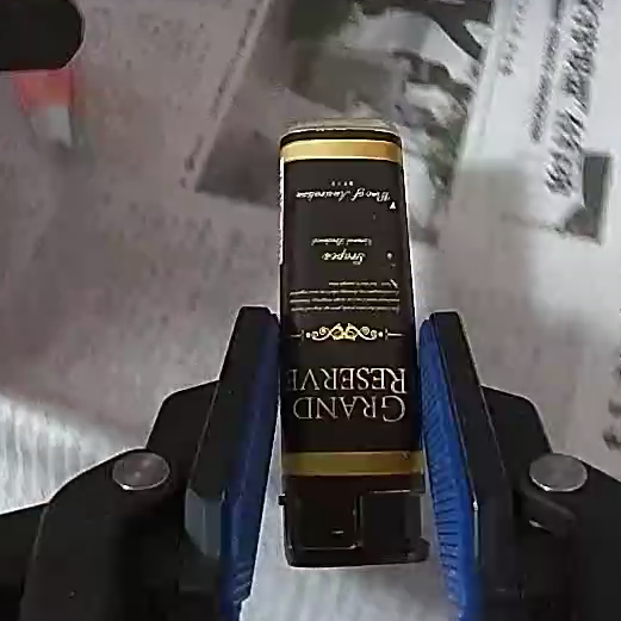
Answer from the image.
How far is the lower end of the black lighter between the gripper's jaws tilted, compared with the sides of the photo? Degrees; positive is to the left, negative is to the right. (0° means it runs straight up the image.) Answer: -1
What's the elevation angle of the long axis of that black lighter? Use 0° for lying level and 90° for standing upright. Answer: 1 degree.
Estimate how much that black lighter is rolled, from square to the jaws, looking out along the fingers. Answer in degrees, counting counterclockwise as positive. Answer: 1
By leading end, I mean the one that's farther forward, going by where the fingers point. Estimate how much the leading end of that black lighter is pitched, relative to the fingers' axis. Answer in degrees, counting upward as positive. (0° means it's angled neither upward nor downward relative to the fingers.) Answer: 48
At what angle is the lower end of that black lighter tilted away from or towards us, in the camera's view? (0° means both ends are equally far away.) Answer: 13 degrees towards us.
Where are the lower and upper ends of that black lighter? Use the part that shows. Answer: 355,565 and 348,122
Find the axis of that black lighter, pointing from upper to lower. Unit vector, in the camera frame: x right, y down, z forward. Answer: [0.00, 0.97, -0.24]
